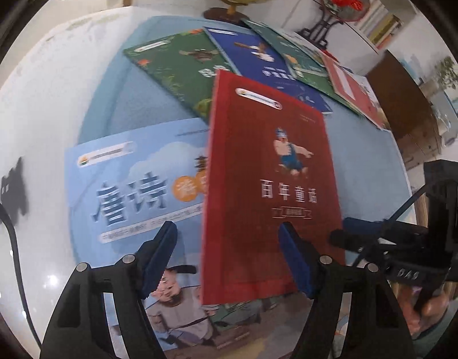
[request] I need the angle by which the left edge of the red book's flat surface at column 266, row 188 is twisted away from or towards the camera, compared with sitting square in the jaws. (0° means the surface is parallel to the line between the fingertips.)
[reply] 19 degrees towards the camera
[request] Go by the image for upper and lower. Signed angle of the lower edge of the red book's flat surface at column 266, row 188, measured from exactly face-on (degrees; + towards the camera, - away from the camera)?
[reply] 16
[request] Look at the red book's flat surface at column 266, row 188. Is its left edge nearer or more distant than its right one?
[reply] nearer
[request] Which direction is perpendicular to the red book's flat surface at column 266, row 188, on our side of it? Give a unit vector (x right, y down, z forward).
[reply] [0.35, -0.28, -0.89]
